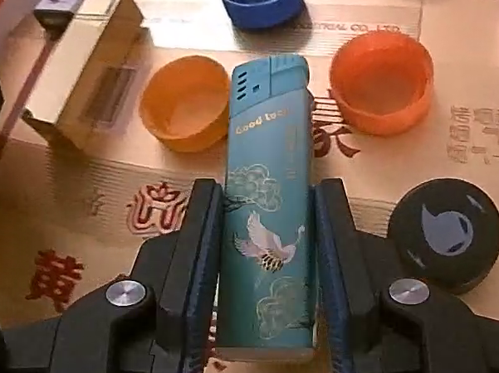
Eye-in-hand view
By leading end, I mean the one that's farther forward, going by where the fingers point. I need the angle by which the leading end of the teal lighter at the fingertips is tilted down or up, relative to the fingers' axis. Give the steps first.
Ends: upper 274,53; lower 263,361
Axis, lower to upper (right, down, forward): x=0.05, y=-0.91, z=0.41
Fingers: x=0.04, y=-0.48, z=0.88
Result: 37° up
